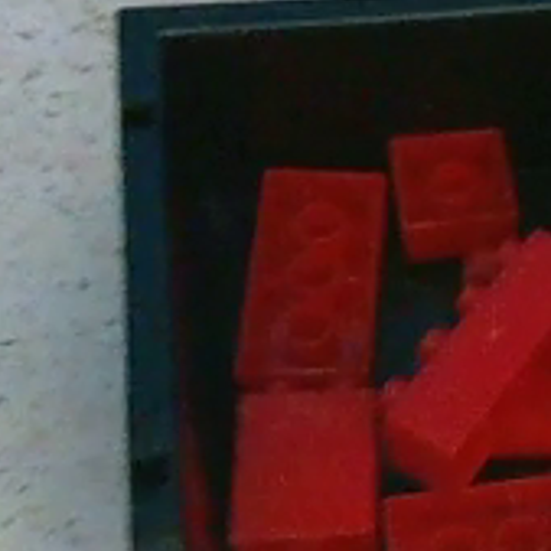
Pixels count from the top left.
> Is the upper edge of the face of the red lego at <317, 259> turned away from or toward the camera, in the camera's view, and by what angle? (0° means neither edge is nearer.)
Away by 27°.
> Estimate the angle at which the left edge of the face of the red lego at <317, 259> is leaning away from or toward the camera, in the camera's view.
Away by 2°.
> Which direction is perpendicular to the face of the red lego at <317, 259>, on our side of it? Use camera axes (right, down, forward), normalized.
[-0.05, -0.45, -0.89]
